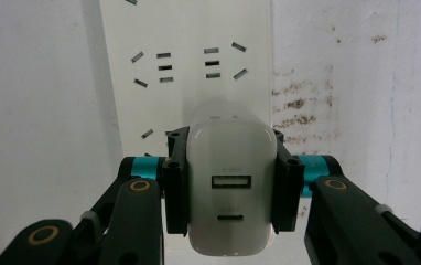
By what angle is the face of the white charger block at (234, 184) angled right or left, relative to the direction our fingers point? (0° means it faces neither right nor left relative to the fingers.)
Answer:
left by 1°
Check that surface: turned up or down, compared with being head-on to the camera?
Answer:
down
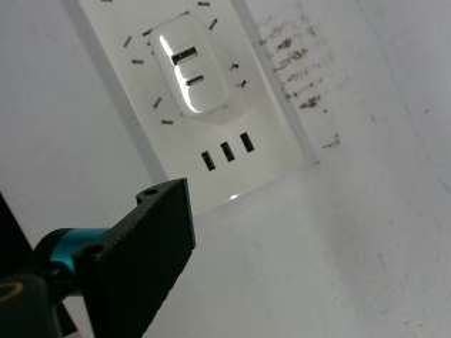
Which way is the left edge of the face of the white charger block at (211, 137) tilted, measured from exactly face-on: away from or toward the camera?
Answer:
away
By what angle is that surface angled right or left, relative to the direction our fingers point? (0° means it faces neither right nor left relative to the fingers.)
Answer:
left by 1°
